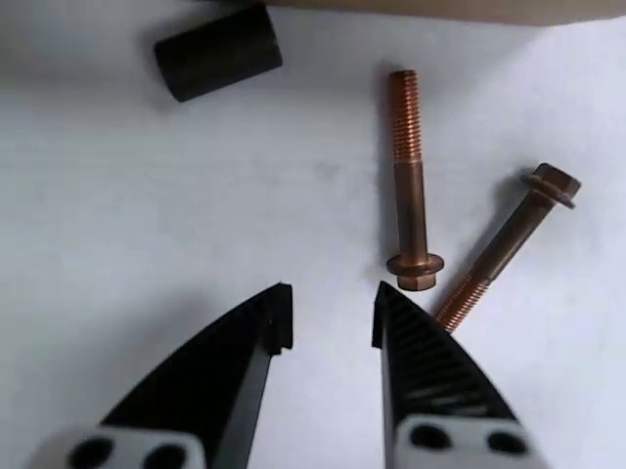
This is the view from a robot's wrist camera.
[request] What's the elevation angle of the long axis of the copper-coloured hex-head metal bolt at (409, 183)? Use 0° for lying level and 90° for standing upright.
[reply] 6°
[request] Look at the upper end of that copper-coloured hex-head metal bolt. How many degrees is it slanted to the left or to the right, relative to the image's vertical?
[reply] to the left by 4°
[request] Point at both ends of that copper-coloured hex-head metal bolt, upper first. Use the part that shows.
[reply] (401, 71) and (417, 290)
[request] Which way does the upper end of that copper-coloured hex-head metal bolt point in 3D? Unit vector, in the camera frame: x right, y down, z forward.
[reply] (-0.12, -0.98, -0.19)
